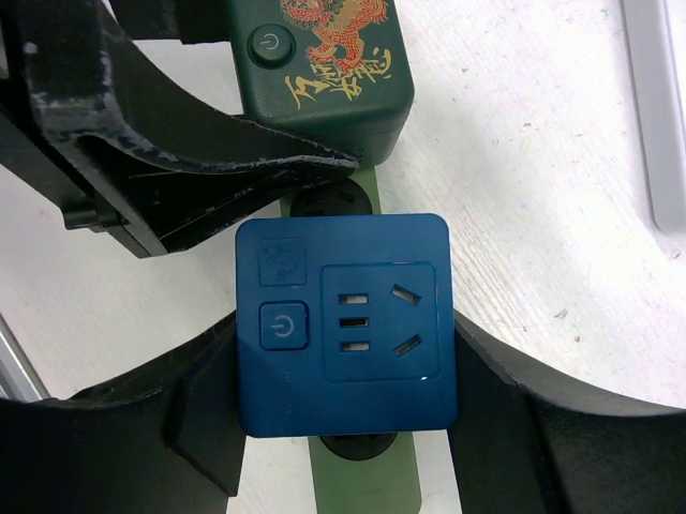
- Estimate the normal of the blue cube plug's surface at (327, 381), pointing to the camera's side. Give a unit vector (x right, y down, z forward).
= [0.00, -0.14, -0.99]
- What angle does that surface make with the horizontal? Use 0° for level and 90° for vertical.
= 9 degrees
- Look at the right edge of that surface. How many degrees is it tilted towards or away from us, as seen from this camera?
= Towards by 2 degrees
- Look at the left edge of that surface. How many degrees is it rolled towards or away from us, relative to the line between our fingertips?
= Towards by 1 degree
